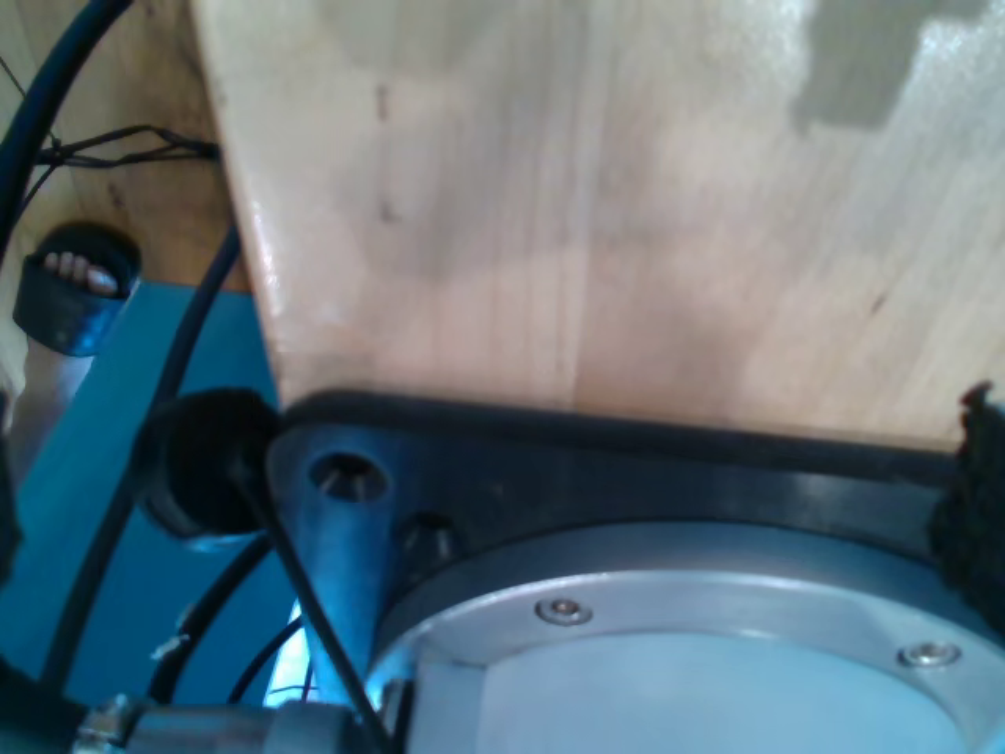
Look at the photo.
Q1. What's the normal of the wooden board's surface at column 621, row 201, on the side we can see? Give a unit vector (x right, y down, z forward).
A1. [-0.12, 0.71, -0.70]

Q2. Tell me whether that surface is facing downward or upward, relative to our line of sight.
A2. Down

